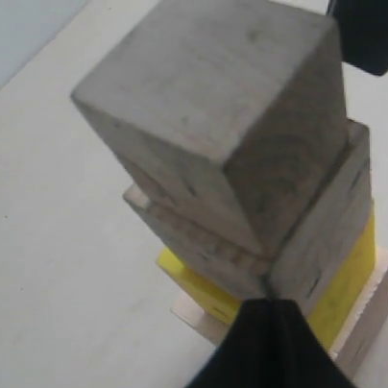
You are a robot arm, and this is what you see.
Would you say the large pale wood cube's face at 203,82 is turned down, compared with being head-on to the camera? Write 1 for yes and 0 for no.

0

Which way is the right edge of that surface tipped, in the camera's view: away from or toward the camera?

toward the camera

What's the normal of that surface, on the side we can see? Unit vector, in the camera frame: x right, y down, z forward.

(-0.30, -0.51, -0.81)

